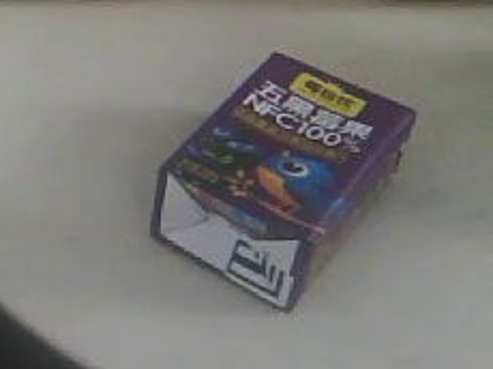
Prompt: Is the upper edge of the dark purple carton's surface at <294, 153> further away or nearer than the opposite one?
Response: Further away

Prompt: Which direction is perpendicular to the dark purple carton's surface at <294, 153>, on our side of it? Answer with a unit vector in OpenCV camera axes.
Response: [0.19, -0.73, -0.65]

